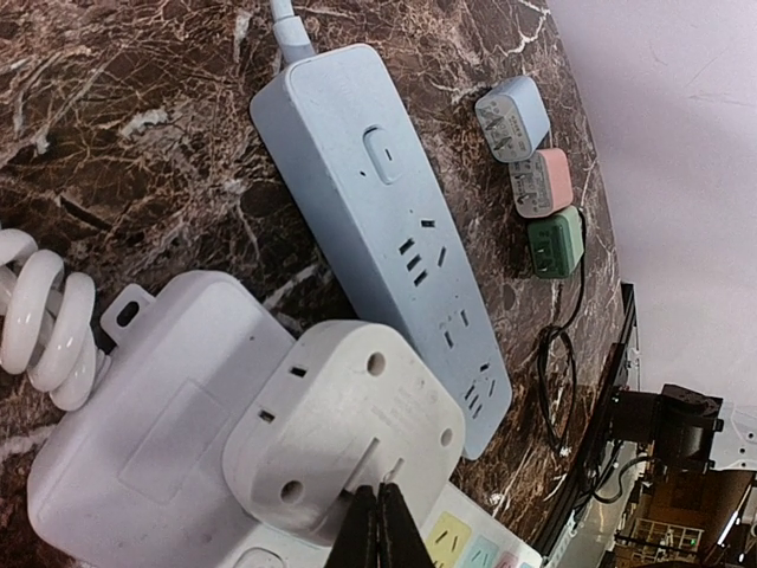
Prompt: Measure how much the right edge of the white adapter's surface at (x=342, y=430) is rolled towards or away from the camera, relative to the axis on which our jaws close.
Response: 41° away from the camera.

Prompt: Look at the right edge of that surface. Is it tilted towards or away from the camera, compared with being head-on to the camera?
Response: Away from the camera.

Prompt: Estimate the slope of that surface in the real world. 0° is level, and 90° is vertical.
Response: 3°.

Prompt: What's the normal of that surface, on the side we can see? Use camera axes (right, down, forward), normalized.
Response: [0.66, 0.01, -0.75]

